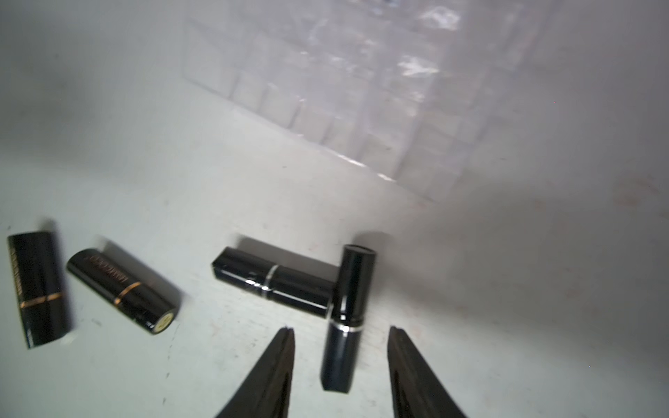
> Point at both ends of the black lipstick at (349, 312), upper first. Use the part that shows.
(362, 246) and (332, 392)
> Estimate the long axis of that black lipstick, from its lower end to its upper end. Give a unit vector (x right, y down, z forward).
[0.21, -0.98, -0.04]
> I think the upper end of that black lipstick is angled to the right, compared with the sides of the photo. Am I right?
Yes
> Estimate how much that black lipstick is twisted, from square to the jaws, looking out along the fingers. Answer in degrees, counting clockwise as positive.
13
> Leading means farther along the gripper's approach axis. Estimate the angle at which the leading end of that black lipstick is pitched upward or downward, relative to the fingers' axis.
65° up
